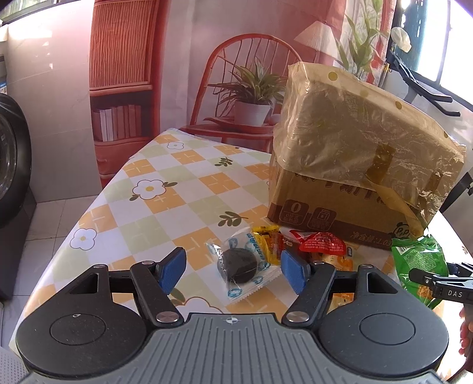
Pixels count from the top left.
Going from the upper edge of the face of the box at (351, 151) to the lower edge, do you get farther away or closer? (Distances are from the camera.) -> Farther away
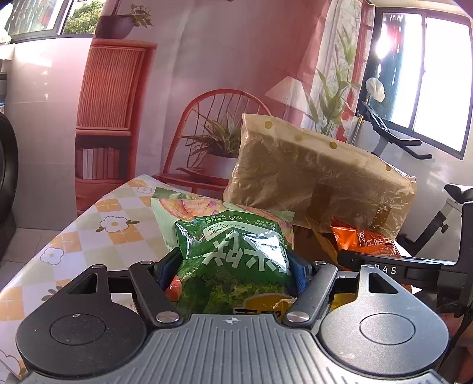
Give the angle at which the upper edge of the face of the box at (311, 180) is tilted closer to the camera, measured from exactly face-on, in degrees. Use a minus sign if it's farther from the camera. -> 16
